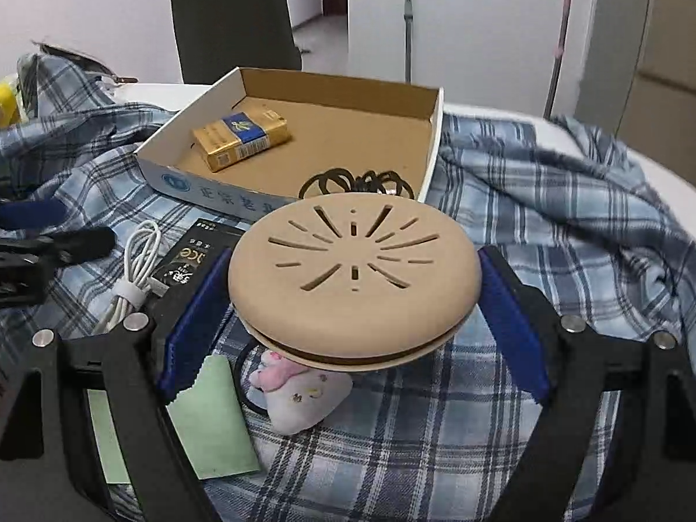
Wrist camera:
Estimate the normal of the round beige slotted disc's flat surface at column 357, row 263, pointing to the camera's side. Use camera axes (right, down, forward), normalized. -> [-0.03, -0.80, -0.60]
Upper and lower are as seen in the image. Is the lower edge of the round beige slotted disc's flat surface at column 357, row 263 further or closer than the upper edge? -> closer
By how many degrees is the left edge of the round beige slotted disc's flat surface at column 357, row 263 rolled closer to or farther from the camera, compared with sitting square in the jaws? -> farther by 2 deg
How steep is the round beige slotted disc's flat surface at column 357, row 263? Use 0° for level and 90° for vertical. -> 15 deg
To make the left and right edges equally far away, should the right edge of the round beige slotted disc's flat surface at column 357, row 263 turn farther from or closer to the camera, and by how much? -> turn it farther from the camera by 2 deg
